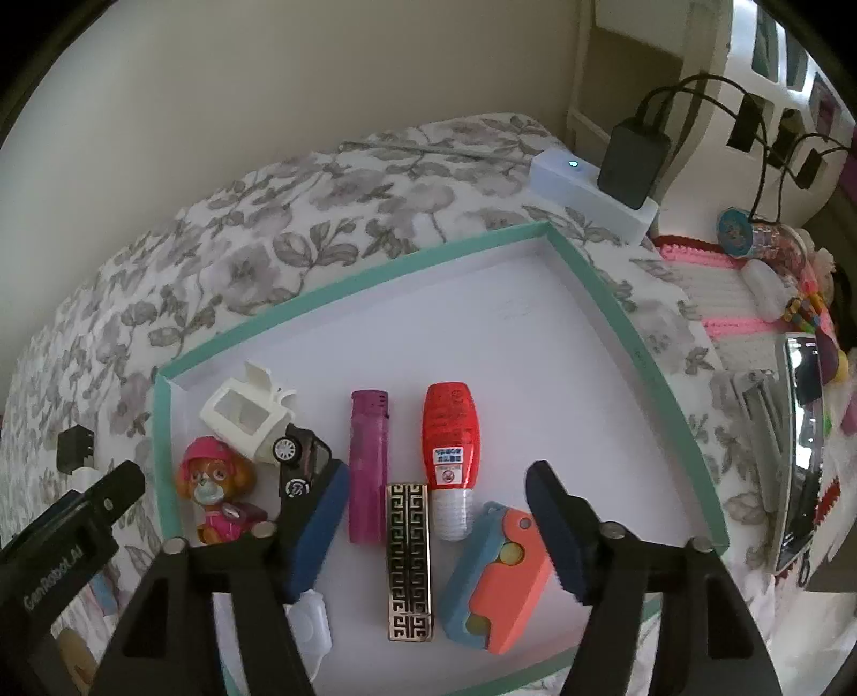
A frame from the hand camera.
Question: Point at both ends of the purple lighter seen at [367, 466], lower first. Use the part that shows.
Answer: [367, 543] and [370, 389]

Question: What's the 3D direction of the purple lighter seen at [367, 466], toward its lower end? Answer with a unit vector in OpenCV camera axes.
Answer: x=0.02, y=0.88, z=-0.48

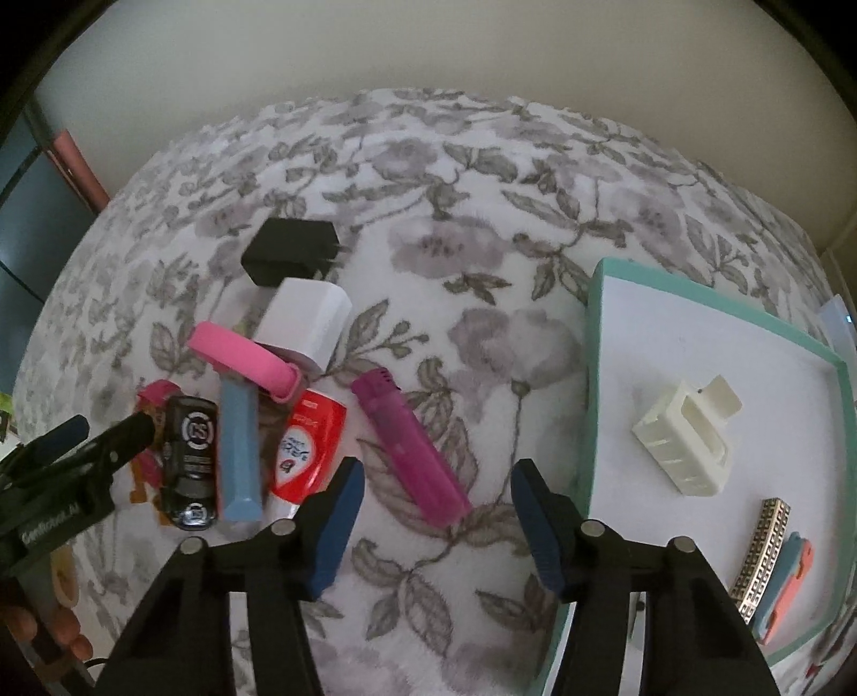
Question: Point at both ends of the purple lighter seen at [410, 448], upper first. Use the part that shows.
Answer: [366, 372] and [456, 522]

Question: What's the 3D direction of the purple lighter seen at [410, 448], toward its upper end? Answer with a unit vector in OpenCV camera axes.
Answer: x=-0.51, y=-0.76, z=0.39

